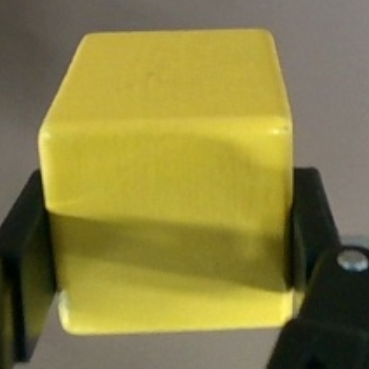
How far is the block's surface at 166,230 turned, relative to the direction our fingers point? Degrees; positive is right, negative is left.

-2

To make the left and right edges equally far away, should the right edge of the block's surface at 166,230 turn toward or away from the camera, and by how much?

Turn it 6° away from the camera.

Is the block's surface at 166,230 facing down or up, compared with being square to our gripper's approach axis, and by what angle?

6° down.

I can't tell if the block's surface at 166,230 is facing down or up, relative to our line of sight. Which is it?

Down.

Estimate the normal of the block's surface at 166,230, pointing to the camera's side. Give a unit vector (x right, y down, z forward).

x=-0.07, y=0.52, z=-0.85

